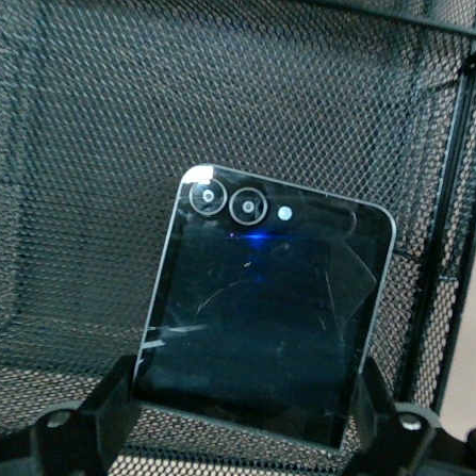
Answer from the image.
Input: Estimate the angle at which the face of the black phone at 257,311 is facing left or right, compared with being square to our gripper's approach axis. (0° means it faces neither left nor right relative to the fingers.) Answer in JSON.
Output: {"direction": "right", "degrees": 1}
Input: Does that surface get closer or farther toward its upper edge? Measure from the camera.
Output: closer
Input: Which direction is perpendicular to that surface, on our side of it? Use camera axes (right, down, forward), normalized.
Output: x=-0.07, y=0.08, z=-0.99
